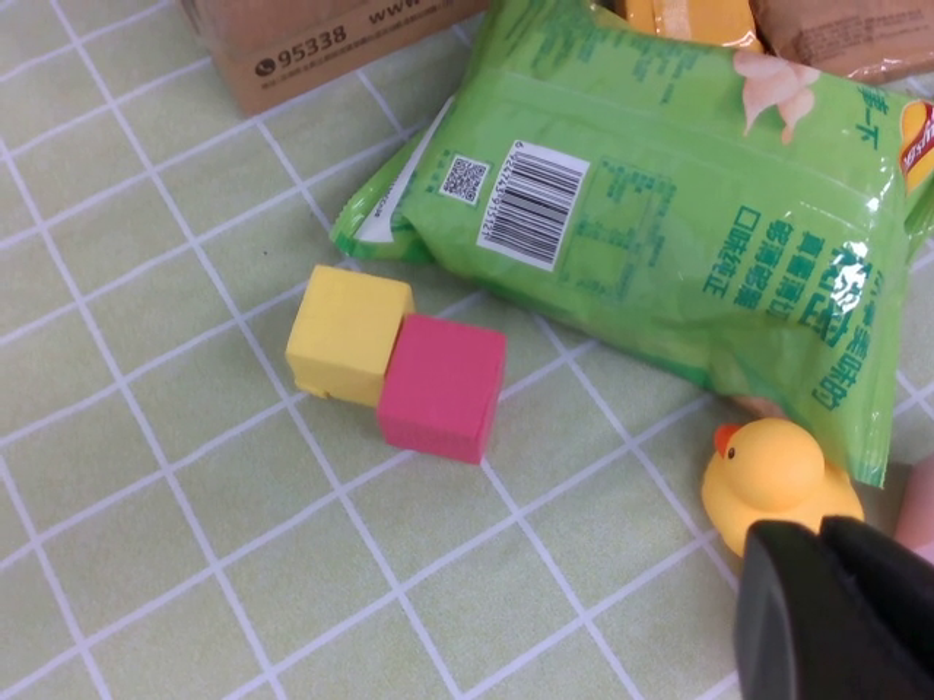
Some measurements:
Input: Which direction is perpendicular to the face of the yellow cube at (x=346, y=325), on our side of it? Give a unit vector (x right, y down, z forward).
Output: [-0.02, -0.41, -0.91]
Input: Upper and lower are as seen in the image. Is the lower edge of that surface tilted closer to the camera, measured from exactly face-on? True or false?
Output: true
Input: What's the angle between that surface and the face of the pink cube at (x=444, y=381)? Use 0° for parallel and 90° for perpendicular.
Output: 2°
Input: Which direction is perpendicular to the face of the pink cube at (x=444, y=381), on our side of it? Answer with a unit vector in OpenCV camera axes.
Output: [-0.05, -0.38, -0.92]
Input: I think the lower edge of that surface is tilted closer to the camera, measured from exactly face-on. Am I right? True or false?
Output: true
